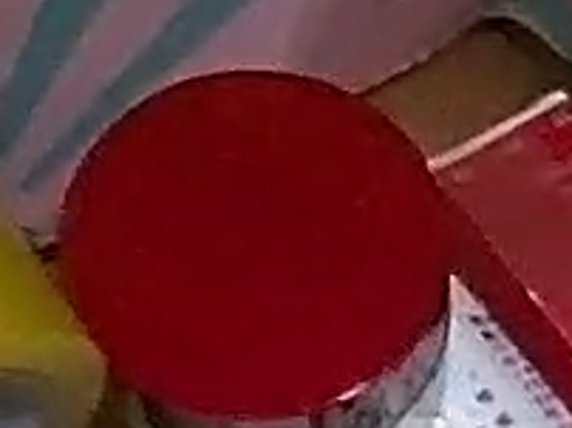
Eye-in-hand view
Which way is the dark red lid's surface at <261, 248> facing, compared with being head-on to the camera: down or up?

Up.

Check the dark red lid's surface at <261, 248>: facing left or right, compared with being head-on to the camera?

Right.

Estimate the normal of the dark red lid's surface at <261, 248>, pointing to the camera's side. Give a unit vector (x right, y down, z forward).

(0.14, -0.49, -0.86)

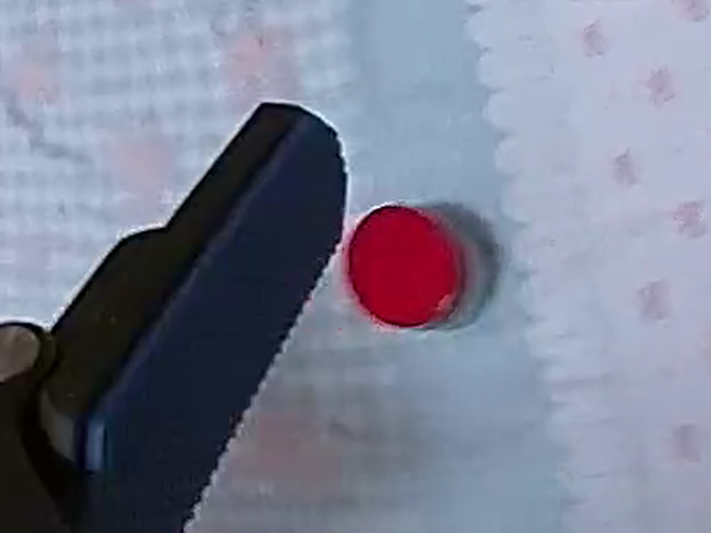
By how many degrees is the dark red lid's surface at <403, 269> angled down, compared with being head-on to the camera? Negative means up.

-3

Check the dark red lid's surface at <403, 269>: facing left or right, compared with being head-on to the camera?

Left.

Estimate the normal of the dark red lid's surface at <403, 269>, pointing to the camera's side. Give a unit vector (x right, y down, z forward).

(-0.47, -0.06, -0.88)

